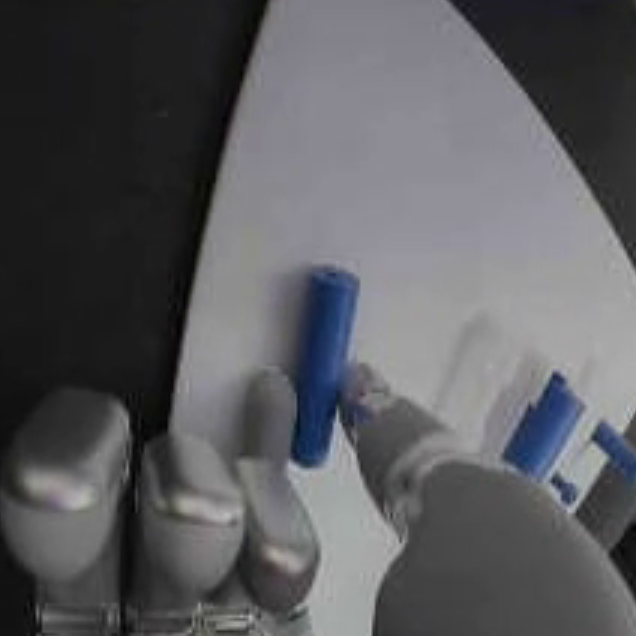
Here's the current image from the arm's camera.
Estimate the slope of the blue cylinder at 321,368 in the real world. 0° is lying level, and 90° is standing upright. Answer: 3 degrees
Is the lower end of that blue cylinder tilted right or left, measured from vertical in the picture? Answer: Left
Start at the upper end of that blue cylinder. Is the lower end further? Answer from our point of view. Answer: Yes
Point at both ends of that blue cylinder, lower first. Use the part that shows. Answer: 306,467 and 336,268
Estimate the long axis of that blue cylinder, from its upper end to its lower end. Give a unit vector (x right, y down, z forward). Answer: [-0.17, 0.95, 0.26]
